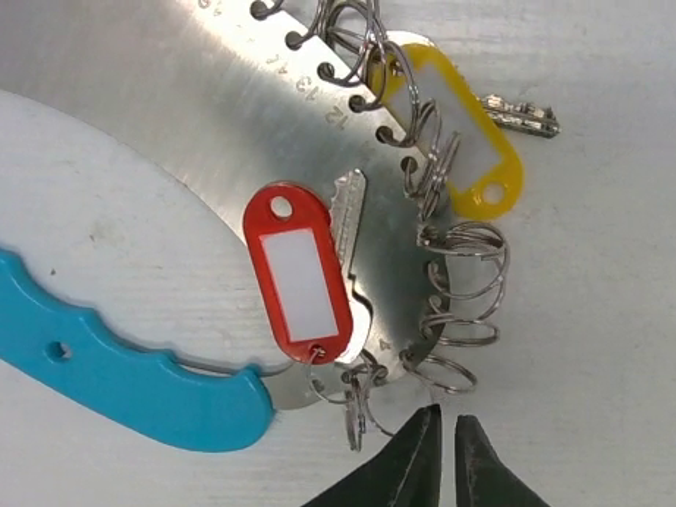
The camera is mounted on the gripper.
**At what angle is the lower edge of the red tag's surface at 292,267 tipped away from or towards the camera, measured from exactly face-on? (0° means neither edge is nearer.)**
Away by 13°

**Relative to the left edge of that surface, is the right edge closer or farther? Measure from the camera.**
Closer

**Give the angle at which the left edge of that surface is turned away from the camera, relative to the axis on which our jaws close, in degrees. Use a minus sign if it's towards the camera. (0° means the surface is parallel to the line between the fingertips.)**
-4

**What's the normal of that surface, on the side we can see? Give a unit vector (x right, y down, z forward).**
(-0.16, 0.20, -0.97)

